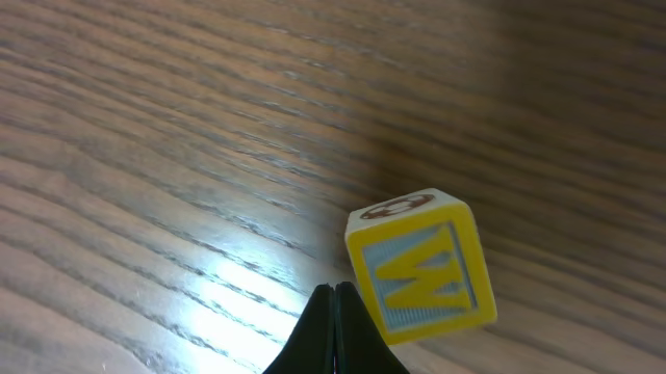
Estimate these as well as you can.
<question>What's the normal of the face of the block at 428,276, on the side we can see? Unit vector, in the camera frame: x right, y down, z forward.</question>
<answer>(-0.08, 0.09, -0.99)</answer>
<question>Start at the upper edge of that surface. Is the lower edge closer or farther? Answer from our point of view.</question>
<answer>Farther</answer>
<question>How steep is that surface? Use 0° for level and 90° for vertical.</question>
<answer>1°</answer>
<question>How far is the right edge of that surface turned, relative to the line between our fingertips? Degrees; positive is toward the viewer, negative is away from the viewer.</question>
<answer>5</answer>
